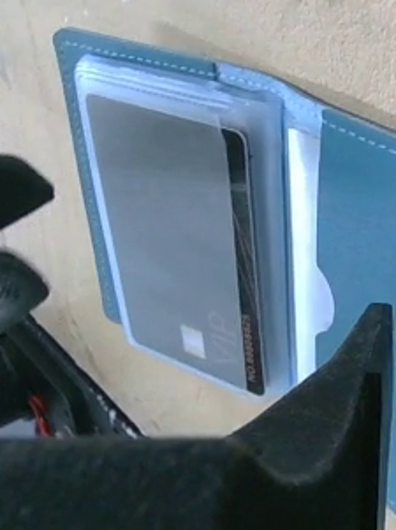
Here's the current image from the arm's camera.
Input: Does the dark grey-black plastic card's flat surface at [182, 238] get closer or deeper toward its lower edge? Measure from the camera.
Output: Deeper.
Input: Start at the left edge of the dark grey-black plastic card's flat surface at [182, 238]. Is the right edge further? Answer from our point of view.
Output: No.
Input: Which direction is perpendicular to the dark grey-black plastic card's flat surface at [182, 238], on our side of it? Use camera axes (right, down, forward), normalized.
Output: [-0.69, 0.44, -0.58]
